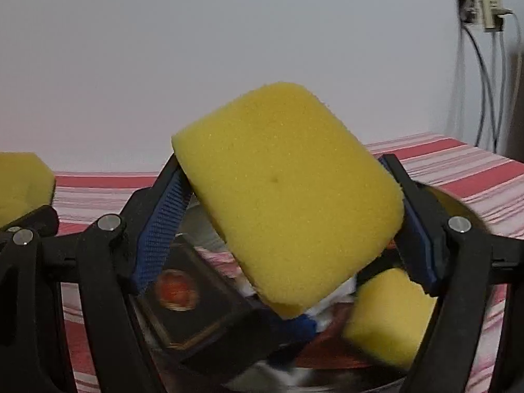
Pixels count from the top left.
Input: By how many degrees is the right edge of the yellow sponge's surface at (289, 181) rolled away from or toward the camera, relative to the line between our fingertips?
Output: toward the camera by 3 deg
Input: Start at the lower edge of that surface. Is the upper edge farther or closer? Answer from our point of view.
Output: farther
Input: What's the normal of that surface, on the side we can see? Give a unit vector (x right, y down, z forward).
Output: [-0.11, -0.31, -0.94]
